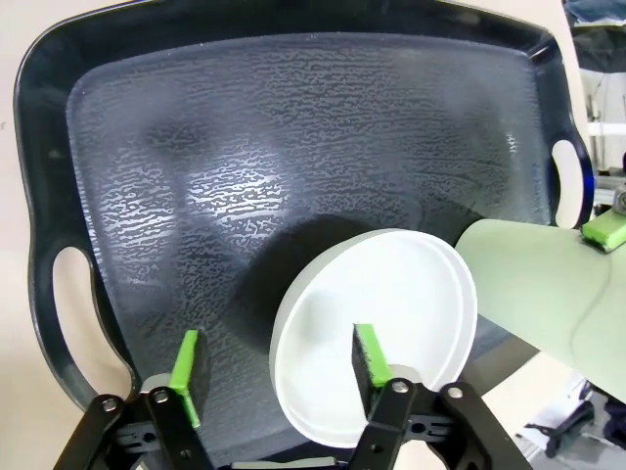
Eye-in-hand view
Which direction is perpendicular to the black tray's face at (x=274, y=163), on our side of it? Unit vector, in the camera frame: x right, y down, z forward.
x=0.38, y=0.14, z=-0.91
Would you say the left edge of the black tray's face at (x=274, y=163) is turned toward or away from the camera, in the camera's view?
toward
